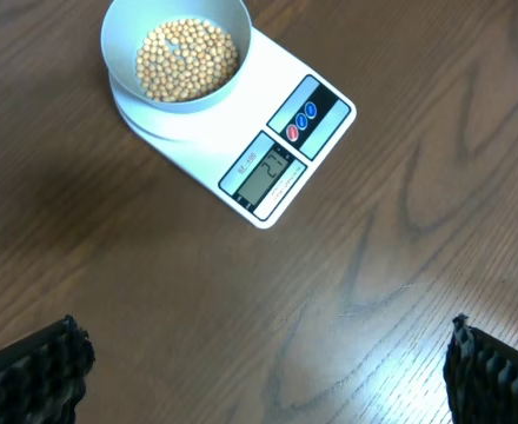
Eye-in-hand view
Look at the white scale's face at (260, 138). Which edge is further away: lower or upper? Upper
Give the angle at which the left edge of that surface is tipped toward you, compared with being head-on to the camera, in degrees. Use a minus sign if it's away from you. 6
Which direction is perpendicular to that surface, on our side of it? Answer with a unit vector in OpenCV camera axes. [0.09, -0.12, -0.99]
